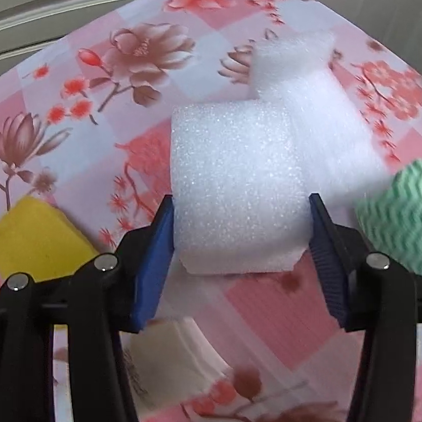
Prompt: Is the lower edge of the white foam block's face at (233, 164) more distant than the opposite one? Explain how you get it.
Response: Normal (right, down, forward): x=-0.02, y=-0.27, z=-0.96
Result: no

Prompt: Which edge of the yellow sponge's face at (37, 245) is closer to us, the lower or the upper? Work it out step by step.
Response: Normal (right, down, forward): x=-0.01, y=-0.36, z=-0.93
Result: lower

